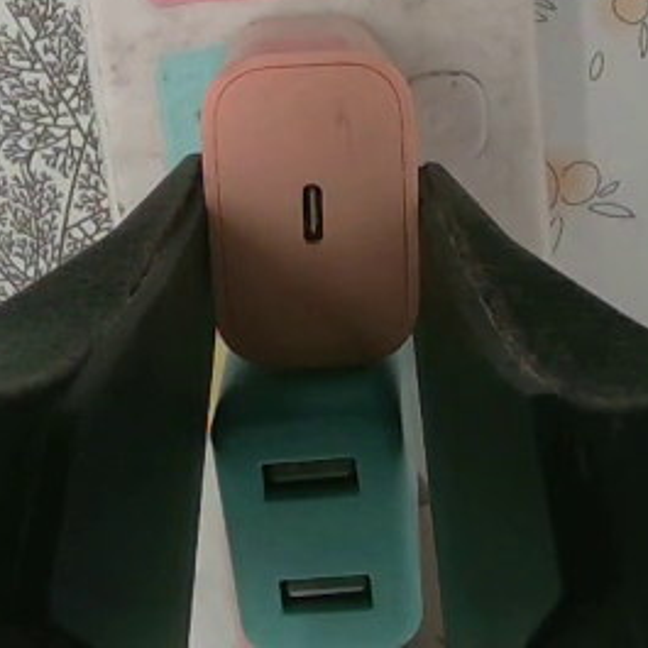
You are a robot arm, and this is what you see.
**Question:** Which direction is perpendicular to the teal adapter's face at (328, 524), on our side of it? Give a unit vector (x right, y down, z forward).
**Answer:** (0.04, 0.45, -0.89)

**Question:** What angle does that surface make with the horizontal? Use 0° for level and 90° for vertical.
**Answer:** 3°

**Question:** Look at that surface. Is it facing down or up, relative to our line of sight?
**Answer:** Down

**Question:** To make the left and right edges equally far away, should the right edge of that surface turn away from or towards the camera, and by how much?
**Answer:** Turn it 3° towards the camera

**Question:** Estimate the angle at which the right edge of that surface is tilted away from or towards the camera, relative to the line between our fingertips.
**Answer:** 3° away from the camera

